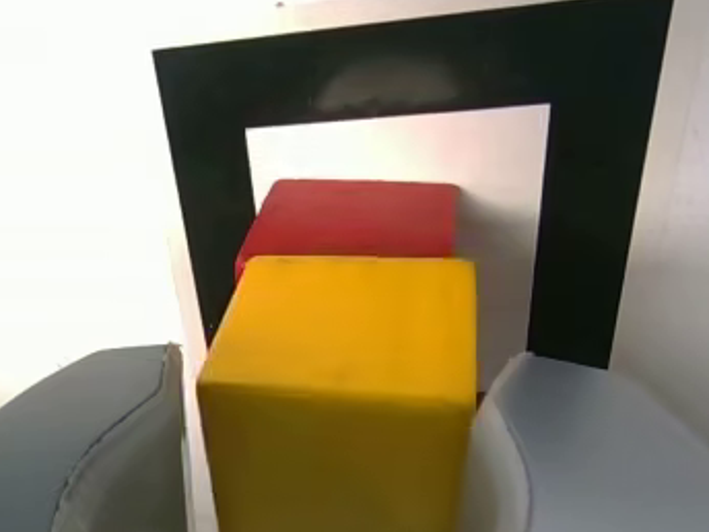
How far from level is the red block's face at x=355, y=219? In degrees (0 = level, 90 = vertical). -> 87°
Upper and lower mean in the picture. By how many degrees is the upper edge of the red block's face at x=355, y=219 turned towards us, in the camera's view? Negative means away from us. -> -68
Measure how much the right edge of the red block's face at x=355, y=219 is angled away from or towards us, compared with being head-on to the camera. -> Away by 3°
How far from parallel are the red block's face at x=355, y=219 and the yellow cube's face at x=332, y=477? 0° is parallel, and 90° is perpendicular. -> 86°
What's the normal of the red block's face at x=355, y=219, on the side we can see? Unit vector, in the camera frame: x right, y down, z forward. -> (0.03, -0.90, -0.43)
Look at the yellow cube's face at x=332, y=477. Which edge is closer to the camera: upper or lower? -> Upper
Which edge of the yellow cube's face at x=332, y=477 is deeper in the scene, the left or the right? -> Left
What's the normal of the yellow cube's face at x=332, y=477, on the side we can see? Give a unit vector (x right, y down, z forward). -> (-0.16, 0.35, -0.92)
